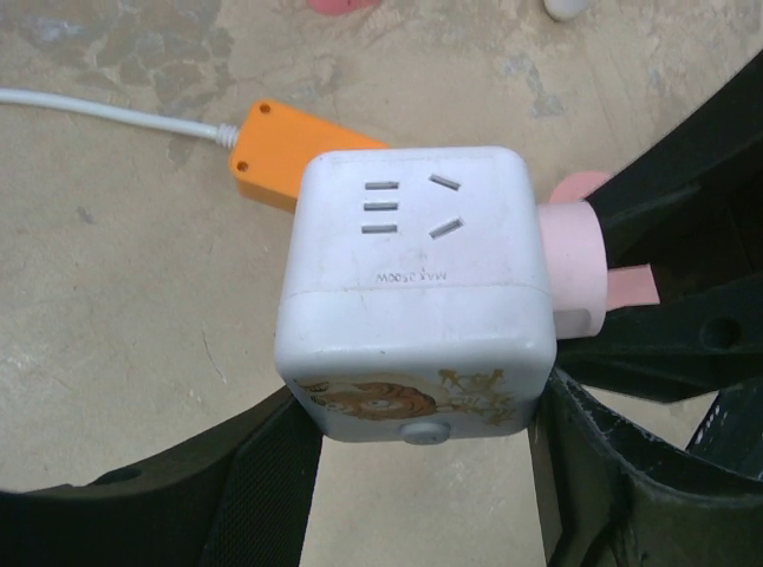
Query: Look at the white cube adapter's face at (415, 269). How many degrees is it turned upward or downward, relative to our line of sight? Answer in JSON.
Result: {"direction": "up", "degrees": 32}
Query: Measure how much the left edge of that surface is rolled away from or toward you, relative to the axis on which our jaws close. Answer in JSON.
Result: {"direction": "none", "degrees": 0}
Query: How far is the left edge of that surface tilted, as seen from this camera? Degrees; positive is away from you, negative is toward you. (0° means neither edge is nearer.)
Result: 4
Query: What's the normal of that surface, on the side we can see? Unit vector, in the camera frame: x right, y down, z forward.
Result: x=-0.12, y=-0.51, z=-0.85
